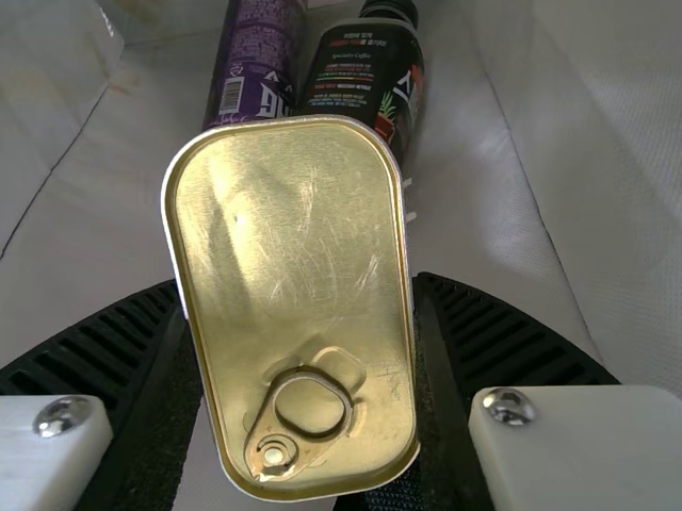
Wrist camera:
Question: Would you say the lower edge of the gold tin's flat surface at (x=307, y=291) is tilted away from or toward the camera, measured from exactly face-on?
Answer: Away from the camera

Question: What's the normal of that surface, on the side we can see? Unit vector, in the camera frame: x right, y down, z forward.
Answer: (0.08, 0.13, -0.99)

